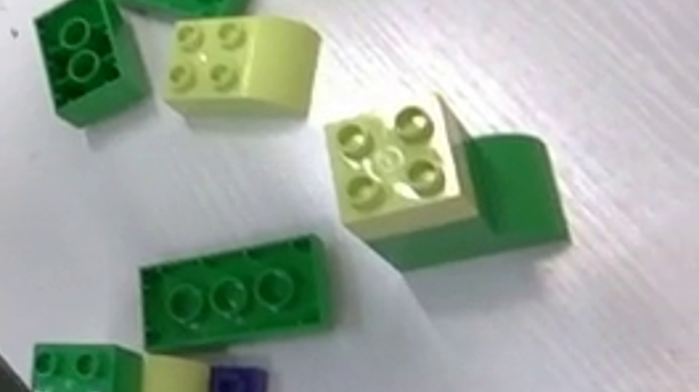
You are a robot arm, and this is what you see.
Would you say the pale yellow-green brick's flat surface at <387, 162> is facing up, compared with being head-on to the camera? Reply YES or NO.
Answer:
YES
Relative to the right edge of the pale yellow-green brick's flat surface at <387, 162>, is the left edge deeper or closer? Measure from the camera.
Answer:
deeper
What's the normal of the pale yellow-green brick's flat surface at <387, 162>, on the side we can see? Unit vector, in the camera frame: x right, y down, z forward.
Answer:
(-0.31, -0.27, -0.91)
